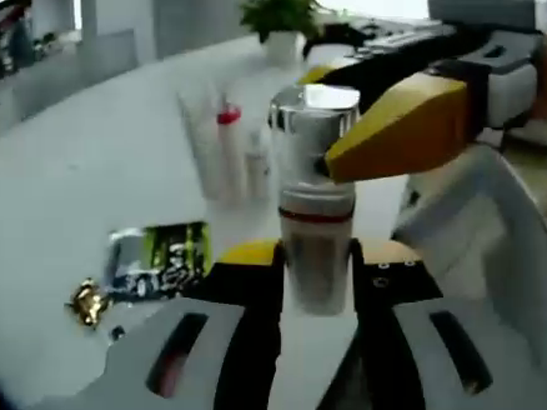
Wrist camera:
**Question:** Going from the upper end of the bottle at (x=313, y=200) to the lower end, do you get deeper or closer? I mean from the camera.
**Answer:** Deeper

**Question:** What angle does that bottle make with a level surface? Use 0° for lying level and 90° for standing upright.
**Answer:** 78 deg

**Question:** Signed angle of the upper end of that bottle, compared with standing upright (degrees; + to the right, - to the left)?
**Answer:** -6

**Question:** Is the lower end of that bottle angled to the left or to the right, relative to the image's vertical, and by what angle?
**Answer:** 4 deg right

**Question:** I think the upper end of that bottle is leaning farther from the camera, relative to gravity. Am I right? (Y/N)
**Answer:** Y

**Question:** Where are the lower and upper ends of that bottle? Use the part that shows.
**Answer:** (x=321, y=314) and (x=305, y=85)

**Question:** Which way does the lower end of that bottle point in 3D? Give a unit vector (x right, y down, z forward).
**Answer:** [0.12, 0.83, 0.55]

